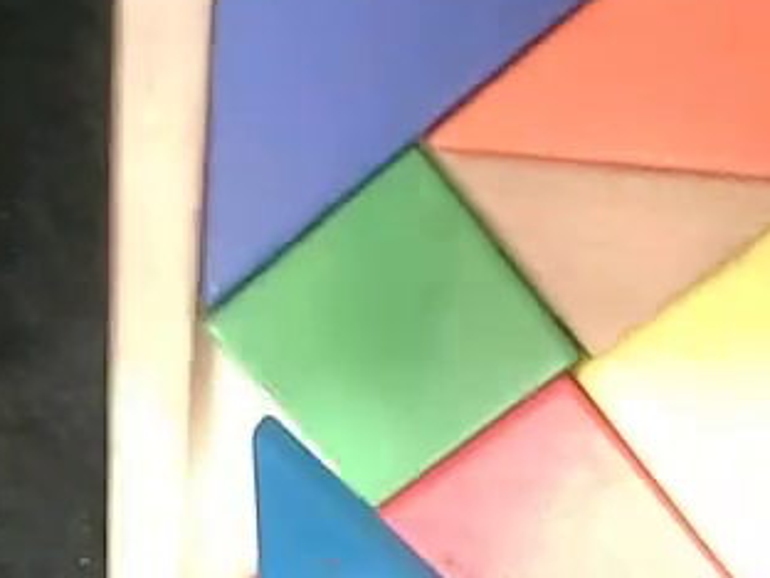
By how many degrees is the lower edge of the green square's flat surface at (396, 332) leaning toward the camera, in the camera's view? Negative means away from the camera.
-22

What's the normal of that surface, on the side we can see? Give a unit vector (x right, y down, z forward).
(0.03, 0.34, -0.94)

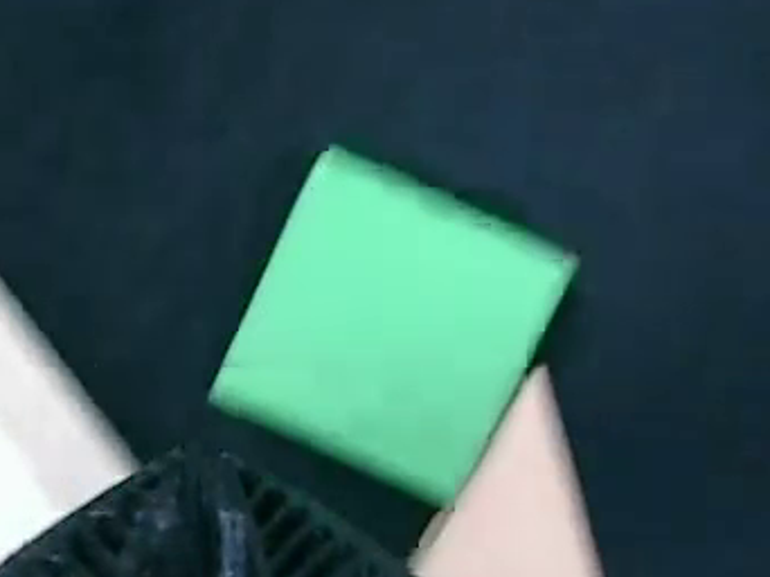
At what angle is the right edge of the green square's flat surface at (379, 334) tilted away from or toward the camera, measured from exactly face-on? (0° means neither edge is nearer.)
4° away

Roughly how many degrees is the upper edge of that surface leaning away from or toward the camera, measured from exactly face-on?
5° toward

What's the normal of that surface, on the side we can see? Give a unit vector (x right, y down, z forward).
(0.08, 0.04, -1.00)

